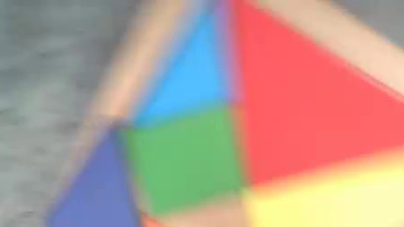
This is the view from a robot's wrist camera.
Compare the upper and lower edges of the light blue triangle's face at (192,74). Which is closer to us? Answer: upper
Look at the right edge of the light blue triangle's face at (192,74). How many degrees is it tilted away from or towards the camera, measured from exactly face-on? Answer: 2 deg towards
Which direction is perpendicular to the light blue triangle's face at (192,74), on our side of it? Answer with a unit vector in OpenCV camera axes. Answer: (-0.01, 0.28, -0.96)
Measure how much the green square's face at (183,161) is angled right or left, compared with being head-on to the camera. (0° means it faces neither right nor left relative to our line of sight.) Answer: 2 deg left
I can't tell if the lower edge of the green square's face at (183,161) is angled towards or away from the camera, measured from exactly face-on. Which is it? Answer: away
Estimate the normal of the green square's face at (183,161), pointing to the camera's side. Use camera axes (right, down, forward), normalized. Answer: (0.00, 0.27, -0.96)
